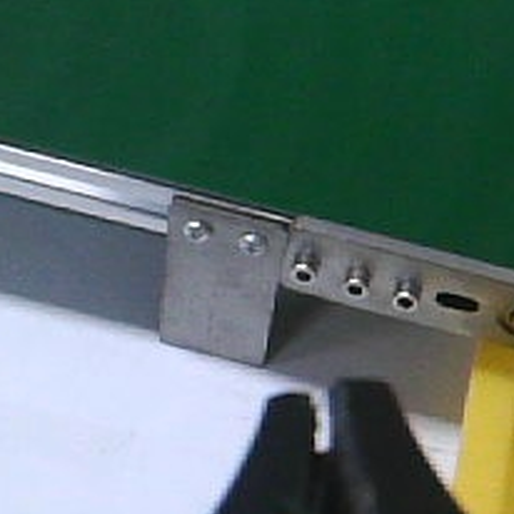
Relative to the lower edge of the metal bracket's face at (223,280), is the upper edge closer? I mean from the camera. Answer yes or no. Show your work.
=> Normal (right, down, forward): (-0.24, 0.75, -0.61)
Result: yes
